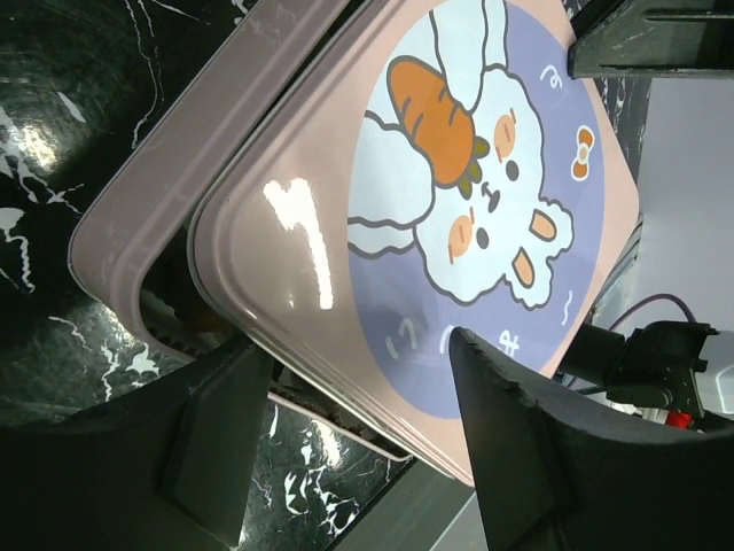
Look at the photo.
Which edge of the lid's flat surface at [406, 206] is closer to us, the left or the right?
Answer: Left.
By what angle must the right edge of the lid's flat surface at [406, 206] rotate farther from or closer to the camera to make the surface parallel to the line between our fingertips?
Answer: Turn it closer to the camera by 41°.
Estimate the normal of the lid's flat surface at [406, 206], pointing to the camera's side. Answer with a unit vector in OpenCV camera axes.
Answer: (0.66, 0.12, -0.75)
